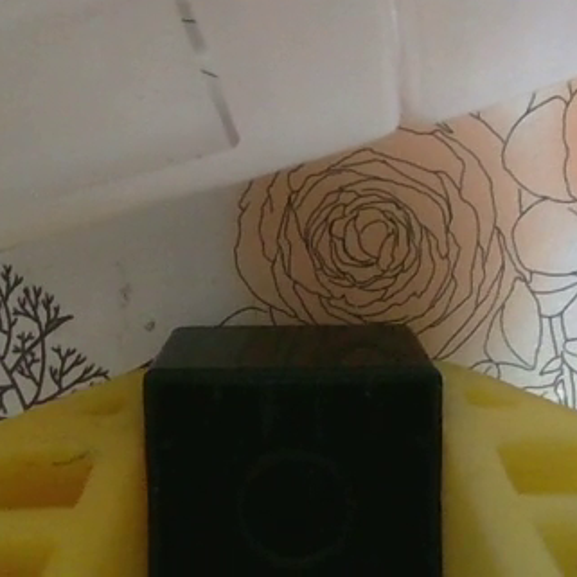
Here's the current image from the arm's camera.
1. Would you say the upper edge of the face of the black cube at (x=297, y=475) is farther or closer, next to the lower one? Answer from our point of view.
Closer
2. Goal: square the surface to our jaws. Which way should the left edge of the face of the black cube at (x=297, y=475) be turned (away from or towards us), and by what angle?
Turn it towards us by 2°
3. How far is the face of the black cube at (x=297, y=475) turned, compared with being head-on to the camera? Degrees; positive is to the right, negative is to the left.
-1
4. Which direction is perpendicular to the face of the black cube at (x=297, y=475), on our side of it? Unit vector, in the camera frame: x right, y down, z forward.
(-0.03, 0.25, -0.97)
